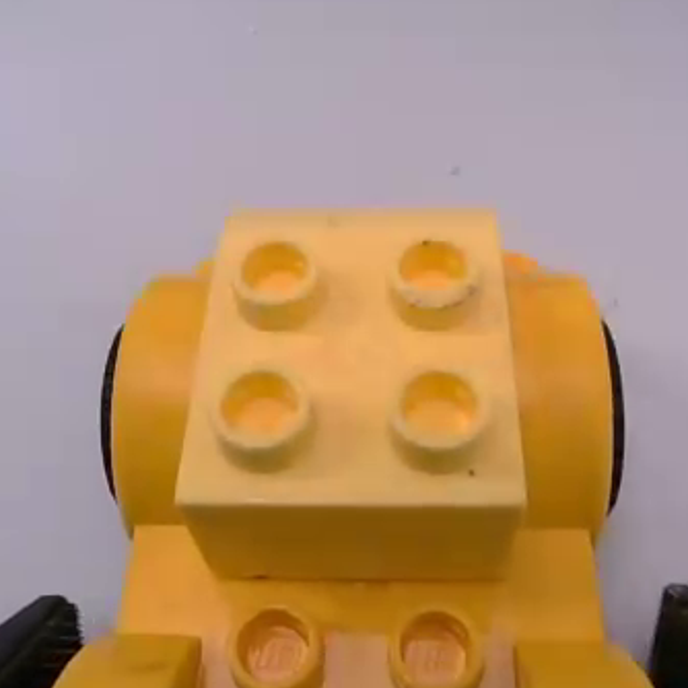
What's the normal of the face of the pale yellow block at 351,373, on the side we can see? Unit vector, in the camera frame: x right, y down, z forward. x=-0.06, y=-0.55, z=-0.84
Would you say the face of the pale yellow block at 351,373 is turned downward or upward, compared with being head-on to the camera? Up.
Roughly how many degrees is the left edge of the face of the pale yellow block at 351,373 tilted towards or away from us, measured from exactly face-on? Away by 3°.
